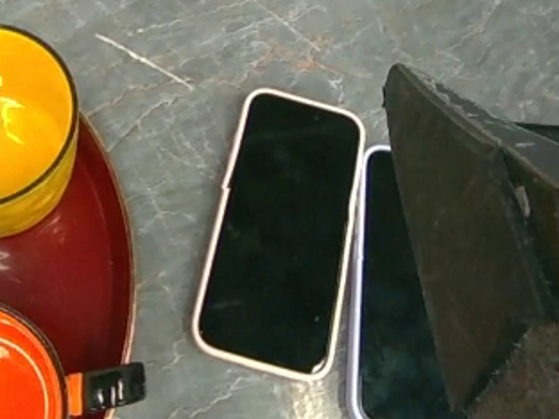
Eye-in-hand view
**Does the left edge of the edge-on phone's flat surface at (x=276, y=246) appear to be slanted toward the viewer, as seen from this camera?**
Yep

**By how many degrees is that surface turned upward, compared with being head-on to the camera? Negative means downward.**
10

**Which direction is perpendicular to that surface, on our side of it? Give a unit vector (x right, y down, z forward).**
x=0.24, y=-0.22, z=-0.95

